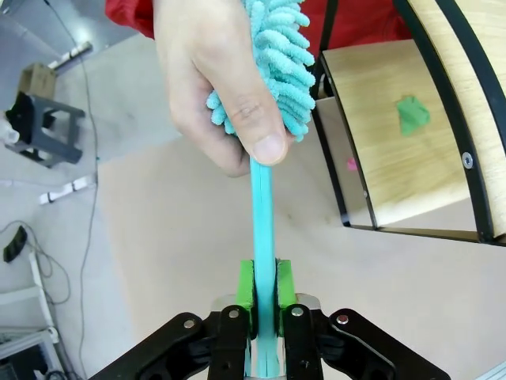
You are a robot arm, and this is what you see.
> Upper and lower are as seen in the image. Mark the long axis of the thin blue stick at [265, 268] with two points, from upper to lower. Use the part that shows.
[260, 158] and [268, 377]
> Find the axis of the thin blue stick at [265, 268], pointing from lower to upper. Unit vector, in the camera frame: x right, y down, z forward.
(-0.03, -0.99, 0.14)
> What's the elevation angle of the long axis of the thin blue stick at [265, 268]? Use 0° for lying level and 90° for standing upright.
2 deg
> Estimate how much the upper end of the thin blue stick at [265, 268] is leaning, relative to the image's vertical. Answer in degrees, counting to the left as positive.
2
